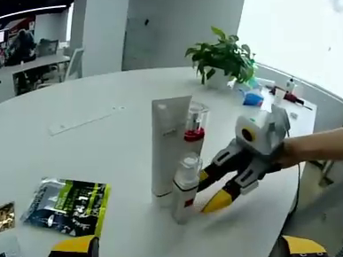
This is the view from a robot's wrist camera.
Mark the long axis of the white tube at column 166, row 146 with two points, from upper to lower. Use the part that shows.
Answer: column 173, row 93 and column 161, row 199
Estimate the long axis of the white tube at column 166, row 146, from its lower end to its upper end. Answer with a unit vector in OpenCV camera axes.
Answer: [0.11, -0.89, -0.43]
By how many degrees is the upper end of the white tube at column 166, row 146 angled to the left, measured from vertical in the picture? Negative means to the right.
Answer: -6
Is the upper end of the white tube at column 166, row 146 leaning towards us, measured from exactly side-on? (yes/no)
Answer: Yes
